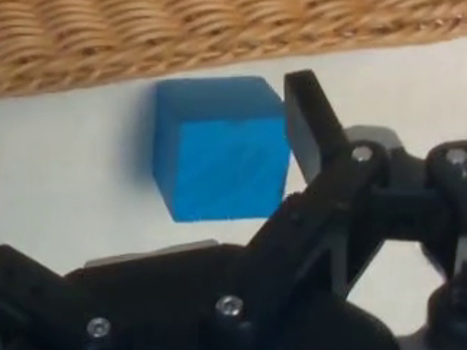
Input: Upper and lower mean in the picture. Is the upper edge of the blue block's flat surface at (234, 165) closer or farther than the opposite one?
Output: Closer.
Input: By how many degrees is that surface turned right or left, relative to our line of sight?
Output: Right by 17°.
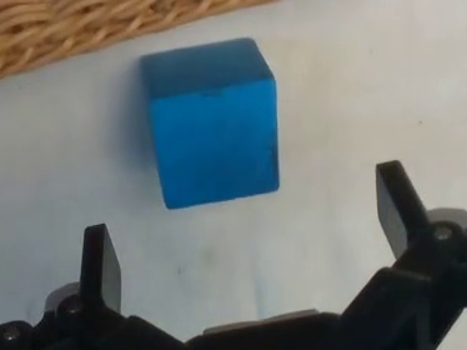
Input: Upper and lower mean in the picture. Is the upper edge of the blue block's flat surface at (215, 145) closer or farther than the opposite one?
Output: Closer.
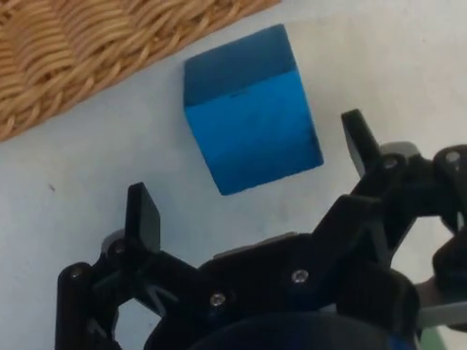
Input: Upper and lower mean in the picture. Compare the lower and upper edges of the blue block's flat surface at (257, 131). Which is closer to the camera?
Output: Upper.
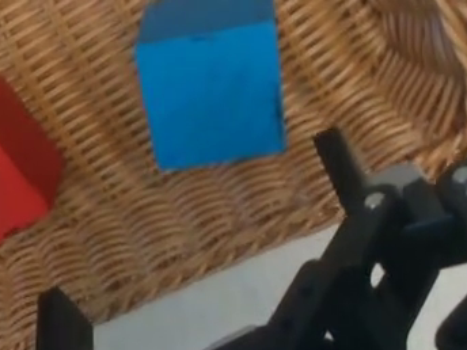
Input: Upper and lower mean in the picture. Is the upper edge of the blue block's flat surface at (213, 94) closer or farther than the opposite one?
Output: Closer.
